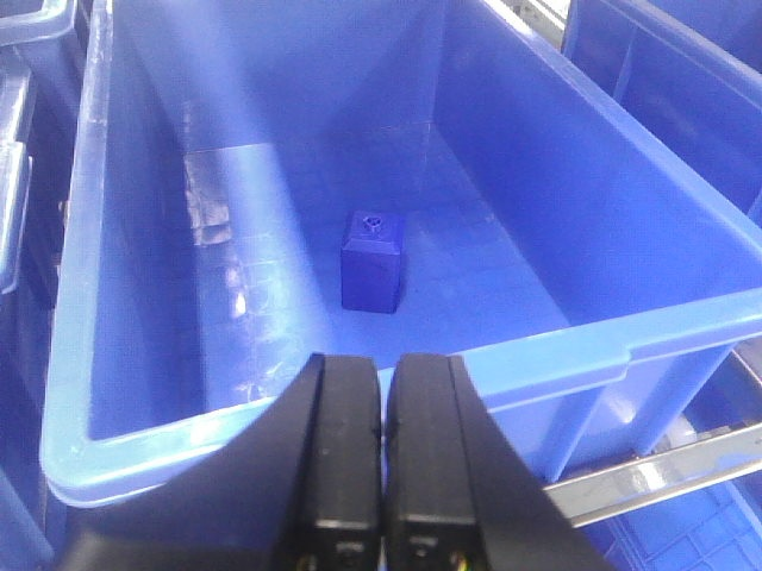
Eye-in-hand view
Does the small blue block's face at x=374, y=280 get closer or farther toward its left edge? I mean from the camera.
farther

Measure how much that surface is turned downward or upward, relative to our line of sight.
down by 46 degrees

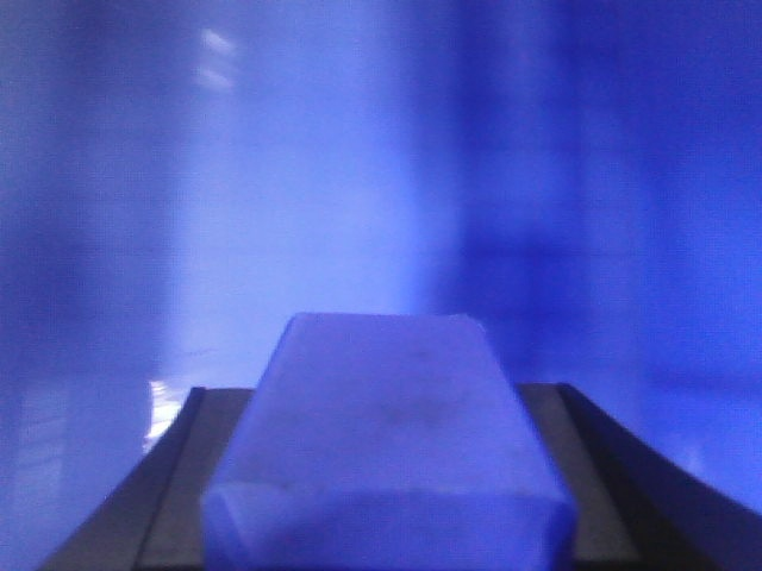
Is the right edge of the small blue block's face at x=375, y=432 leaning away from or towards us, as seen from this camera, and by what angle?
0 degrees

